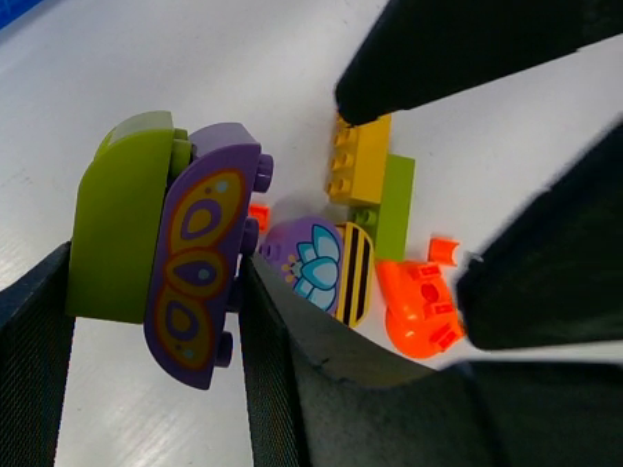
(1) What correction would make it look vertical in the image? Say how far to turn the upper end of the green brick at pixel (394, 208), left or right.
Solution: Turn it 7° left.
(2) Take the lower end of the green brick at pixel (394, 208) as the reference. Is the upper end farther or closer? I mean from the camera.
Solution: Farther.
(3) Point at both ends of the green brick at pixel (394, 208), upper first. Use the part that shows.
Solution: (401, 156) and (387, 261)
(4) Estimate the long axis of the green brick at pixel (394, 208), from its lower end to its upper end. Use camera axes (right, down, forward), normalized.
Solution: x=0.15, y=-0.98, z=0.11
